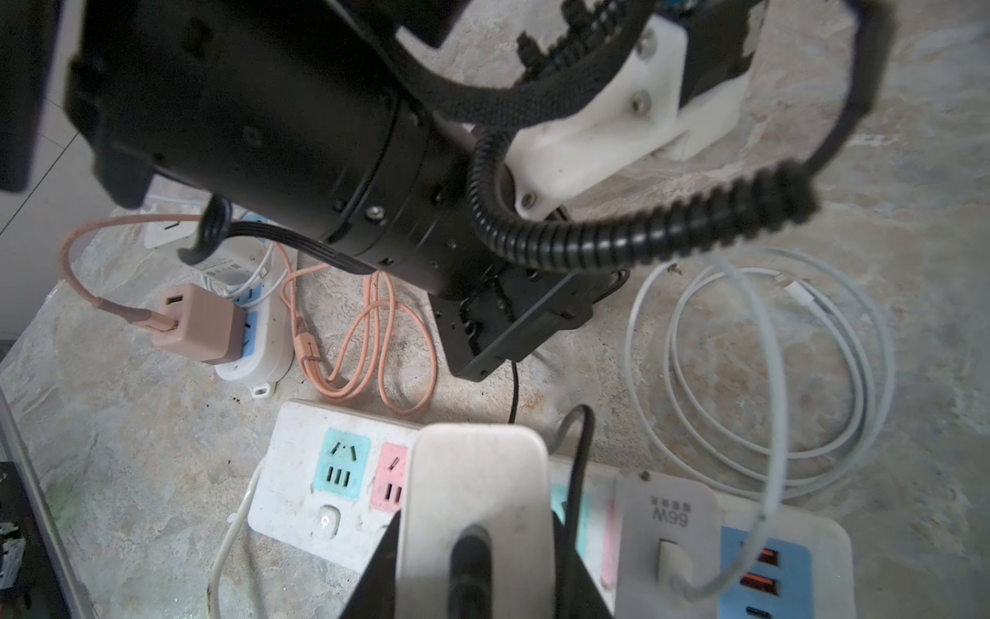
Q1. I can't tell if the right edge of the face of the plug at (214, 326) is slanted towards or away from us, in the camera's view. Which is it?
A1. away from us

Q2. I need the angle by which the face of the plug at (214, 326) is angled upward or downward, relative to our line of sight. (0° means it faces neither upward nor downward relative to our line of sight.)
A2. upward by 10 degrees

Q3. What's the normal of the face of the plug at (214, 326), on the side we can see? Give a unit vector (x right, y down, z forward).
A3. x=0.98, y=-0.13, z=-0.12

